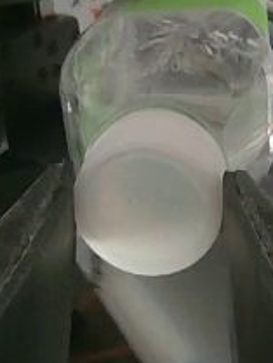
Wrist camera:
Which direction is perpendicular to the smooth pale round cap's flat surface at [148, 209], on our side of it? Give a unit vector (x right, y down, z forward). x=-0.12, y=0.32, z=-0.94
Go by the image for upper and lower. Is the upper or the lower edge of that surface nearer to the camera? Upper.
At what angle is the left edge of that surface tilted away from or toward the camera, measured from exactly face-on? Away by 6°.
